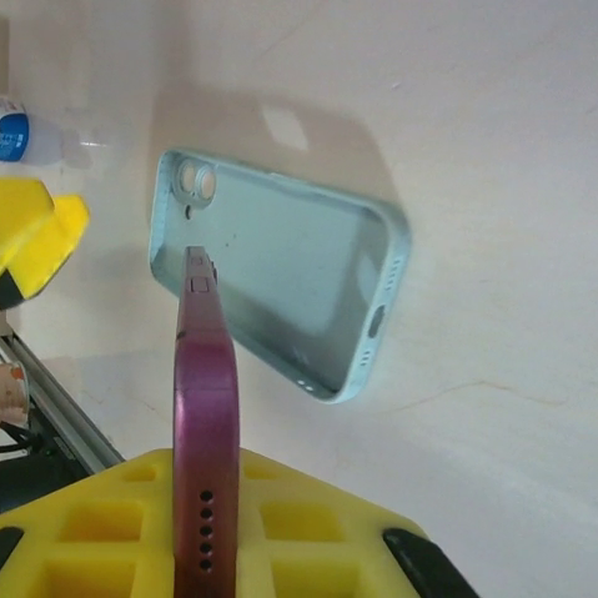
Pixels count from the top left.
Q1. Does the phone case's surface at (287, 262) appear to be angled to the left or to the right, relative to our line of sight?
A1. left

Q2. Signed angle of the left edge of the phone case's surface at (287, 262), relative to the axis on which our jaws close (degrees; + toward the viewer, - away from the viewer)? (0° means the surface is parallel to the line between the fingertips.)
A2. -55

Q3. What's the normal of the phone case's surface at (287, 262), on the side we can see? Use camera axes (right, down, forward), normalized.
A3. [-0.69, 0.04, -0.72]

